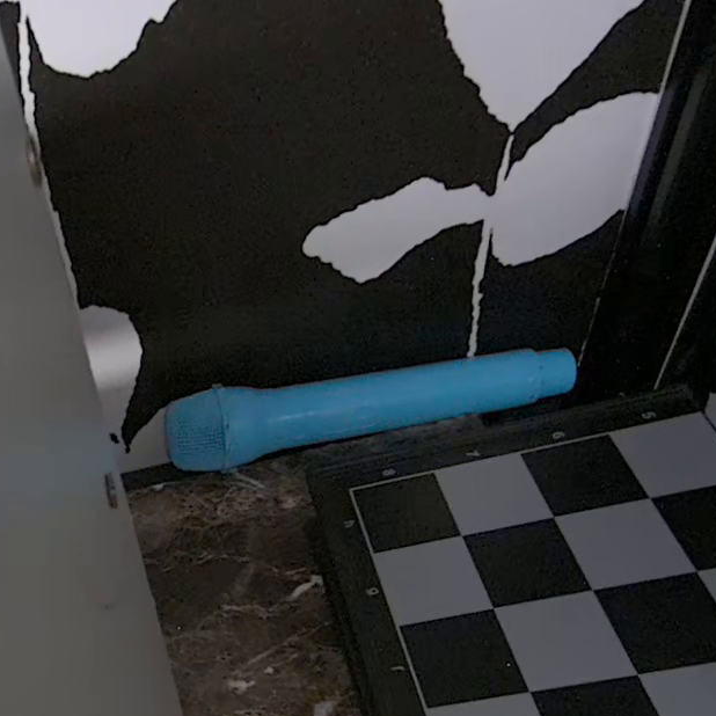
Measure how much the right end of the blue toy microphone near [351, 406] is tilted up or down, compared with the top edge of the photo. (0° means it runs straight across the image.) Up by 10°
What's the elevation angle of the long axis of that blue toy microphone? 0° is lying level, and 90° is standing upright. 9°
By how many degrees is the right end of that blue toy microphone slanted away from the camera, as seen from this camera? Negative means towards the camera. 22
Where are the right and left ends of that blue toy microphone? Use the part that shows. [575, 366] and [166, 440]
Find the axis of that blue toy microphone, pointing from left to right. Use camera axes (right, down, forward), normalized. [0.92, -0.12, 0.36]
